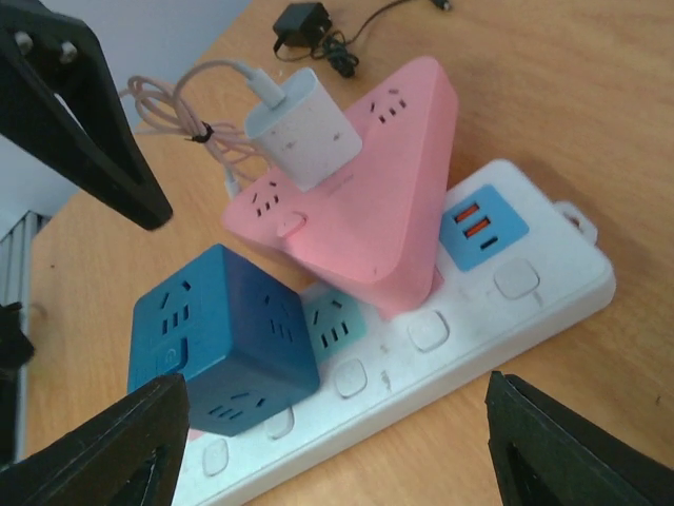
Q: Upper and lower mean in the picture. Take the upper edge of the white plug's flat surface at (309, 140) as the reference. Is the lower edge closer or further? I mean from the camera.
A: further
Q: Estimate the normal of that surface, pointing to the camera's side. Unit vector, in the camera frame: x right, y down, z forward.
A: x=0.28, y=0.67, z=-0.69
